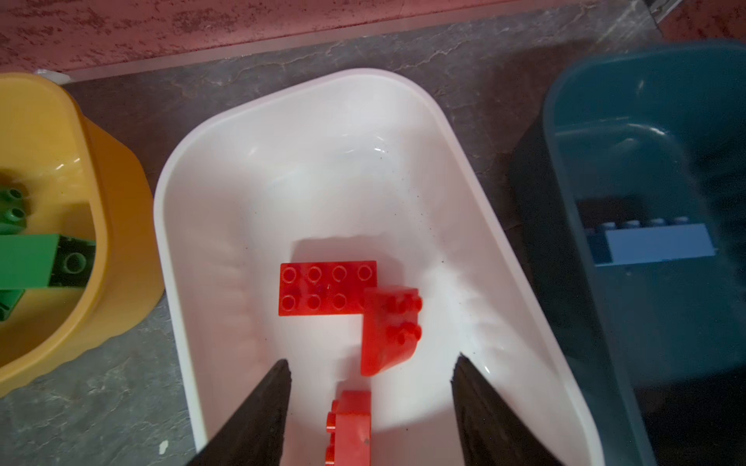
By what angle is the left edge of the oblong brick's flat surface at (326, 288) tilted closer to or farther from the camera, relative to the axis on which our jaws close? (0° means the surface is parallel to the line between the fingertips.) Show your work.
Normal (right, down, forward): (0.03, -0.19, -0.98)
Line between the fingertips: (1.00, 0.00, 0.03)
Result: 0 deg.
